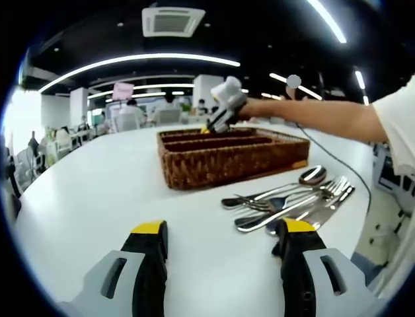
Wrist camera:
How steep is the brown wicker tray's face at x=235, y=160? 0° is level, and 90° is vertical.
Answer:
87°
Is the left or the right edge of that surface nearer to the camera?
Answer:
The left edge
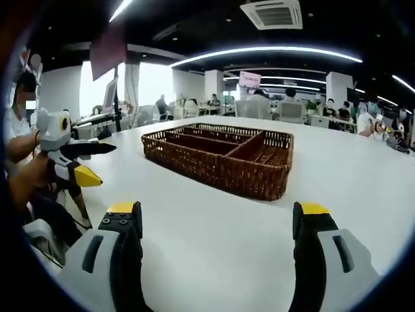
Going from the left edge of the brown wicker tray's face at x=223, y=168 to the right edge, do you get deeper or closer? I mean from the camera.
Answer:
Closer
